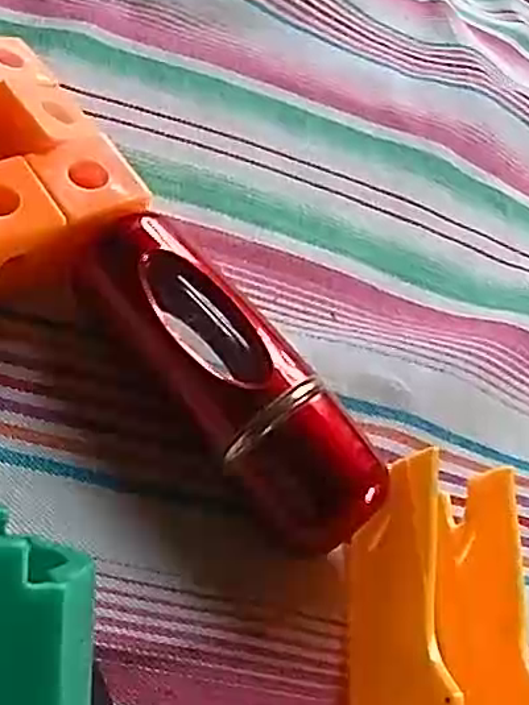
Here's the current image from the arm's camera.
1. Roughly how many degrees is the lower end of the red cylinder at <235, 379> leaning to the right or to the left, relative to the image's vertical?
right by 39°
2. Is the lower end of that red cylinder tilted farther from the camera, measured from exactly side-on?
no
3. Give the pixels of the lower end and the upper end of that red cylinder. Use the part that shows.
<354, 533> and <107, 232>
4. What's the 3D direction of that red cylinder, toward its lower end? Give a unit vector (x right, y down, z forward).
(0.64, 0.75, -0.19)
